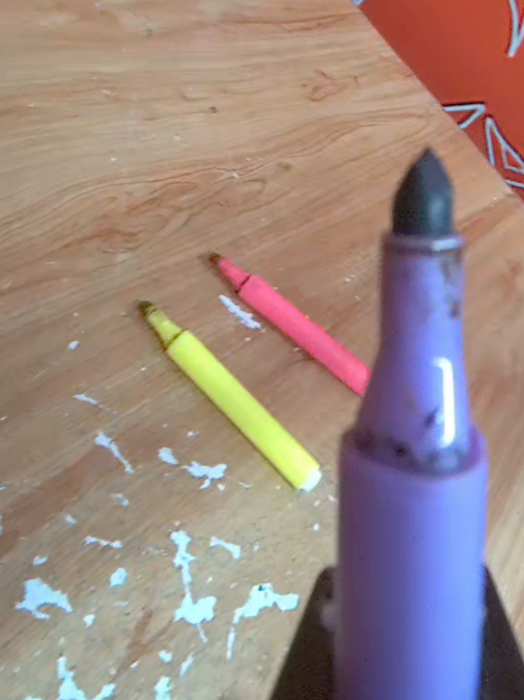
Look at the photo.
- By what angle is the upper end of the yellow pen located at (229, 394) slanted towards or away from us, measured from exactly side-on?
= 3° away
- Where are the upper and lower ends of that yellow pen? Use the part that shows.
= (141, 303) and (316, 485)
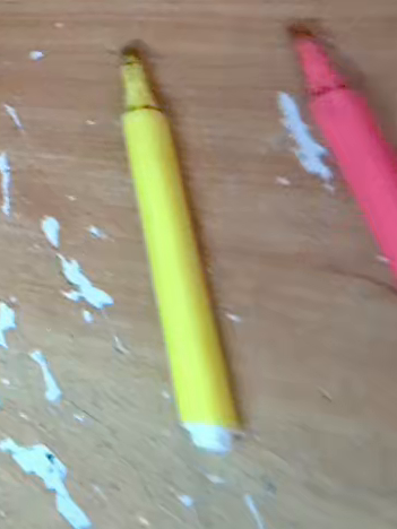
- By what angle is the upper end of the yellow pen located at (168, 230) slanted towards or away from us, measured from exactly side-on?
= 11° away
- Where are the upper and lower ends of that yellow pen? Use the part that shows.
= (128, 46) and (217, 452)
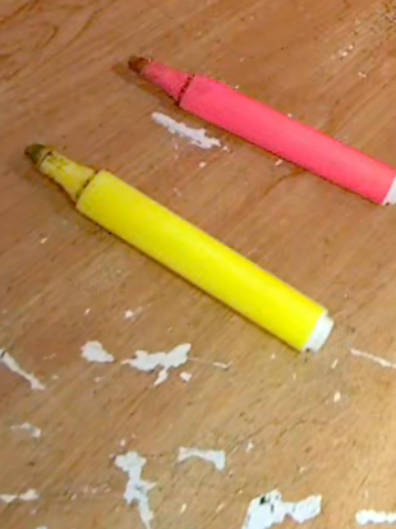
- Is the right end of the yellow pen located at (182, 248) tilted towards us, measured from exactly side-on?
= yes
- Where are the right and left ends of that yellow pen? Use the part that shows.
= (325, 341) and (28, 148)
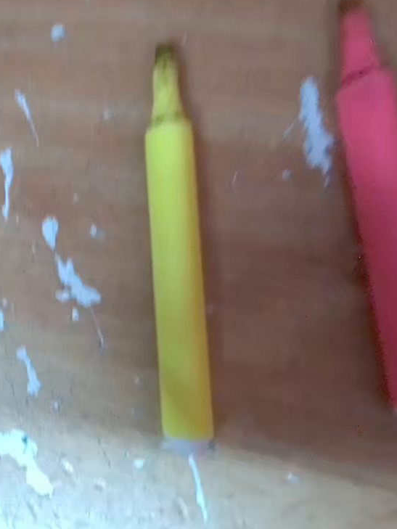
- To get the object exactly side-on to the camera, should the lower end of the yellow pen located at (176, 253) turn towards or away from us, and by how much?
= turn it 5° away from us
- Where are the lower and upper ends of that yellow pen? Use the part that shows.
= (186, 450) and (166, 44)
